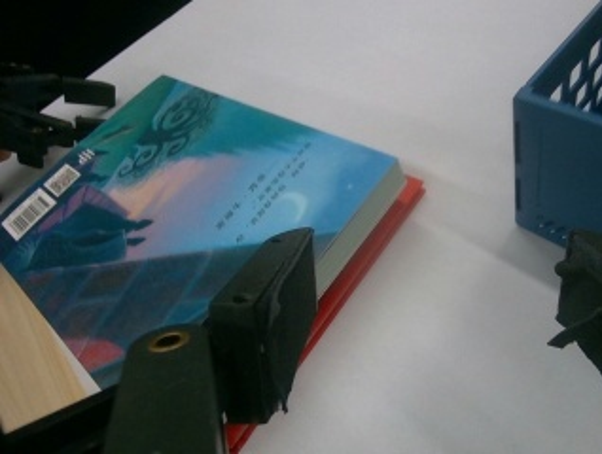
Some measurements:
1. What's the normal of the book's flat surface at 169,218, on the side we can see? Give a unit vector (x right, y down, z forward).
(-0.44, -0.51, -0.74)
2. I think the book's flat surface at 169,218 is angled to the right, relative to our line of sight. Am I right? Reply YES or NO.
NO
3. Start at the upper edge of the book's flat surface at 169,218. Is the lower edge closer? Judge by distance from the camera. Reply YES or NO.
YES
